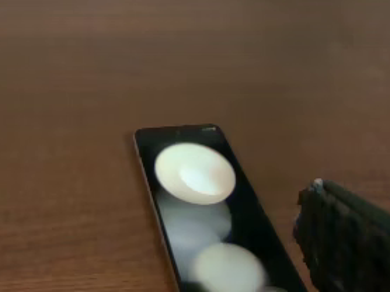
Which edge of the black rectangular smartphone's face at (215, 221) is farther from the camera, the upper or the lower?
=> Upper.
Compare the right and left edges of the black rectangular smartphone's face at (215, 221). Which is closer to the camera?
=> Left.
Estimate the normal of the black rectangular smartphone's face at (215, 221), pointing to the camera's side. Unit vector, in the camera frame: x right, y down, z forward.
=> (0.18, -0.71, -0.68)
